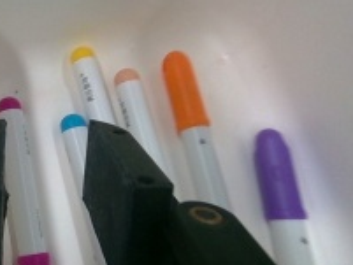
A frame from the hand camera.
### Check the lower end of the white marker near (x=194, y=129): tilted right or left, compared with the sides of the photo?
right

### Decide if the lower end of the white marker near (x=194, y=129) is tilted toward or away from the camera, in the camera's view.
toward the camera

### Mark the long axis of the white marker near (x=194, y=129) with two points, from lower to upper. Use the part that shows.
(x=218, y=211) and (x=171, y=52)

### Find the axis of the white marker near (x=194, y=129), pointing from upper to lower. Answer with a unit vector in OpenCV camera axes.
(0.24, 0.95, -0.19)

